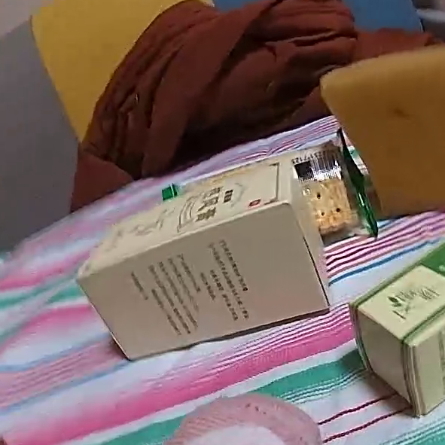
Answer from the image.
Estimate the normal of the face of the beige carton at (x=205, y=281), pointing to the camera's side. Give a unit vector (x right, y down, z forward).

x=-0.14, y=0.40, z=-0.91

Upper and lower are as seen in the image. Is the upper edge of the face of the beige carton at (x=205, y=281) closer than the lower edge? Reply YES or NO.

YES

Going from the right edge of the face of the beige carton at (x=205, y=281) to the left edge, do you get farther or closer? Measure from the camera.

farther

